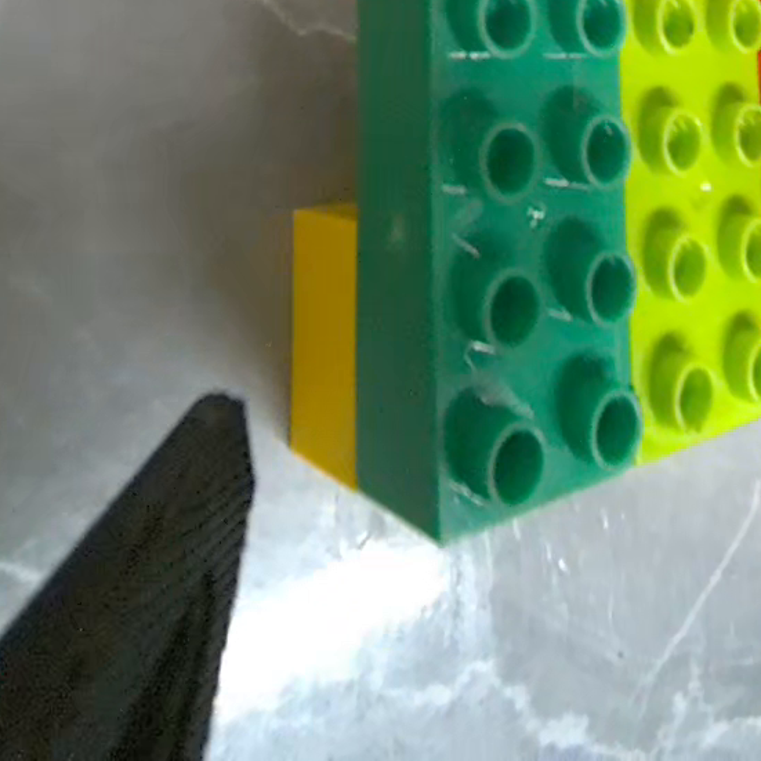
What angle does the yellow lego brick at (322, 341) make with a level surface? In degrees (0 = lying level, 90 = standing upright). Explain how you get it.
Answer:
Ends: lower (320, 492); upper (324, 204)
Axis, upper to lower (right, down, forward): x=0.03, y=0.96, z=0.26
Up: x=0.51, y=0.21, z=-0.83
Result: 0°.
